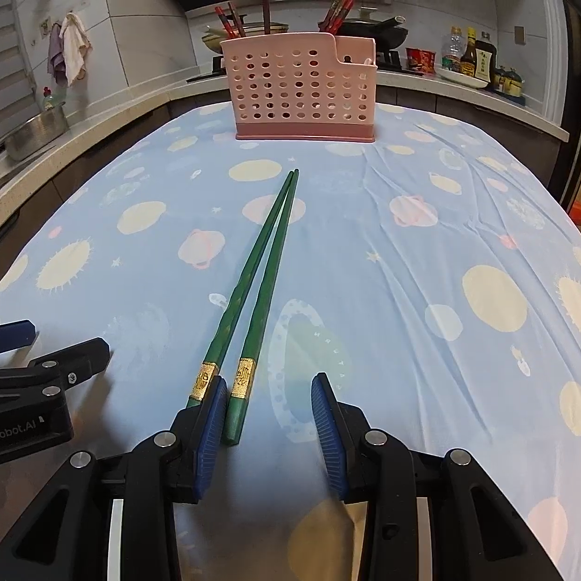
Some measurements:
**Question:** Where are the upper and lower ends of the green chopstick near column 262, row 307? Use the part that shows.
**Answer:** column 297, row 169 and column 228, row 445

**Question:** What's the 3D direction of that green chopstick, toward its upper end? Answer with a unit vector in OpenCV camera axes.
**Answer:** [0.13, -0.74, 0.66]

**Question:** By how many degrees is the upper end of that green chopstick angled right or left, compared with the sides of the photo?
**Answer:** 14 degrees right.

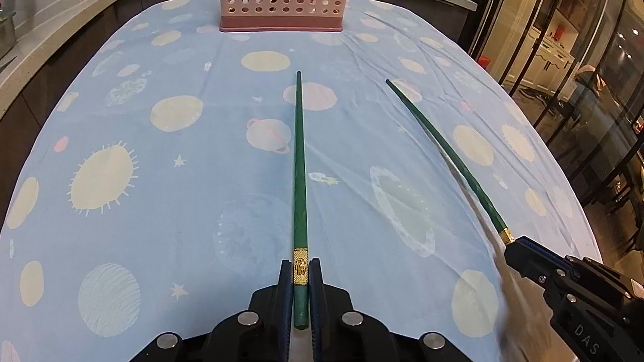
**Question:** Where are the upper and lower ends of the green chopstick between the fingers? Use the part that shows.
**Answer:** column 298, row 71 and column 301, row 329

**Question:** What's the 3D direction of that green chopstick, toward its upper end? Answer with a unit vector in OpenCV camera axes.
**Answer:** [-0.06, -0.75, 0.66]

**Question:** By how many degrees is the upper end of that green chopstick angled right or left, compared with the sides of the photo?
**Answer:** 1 degree left.

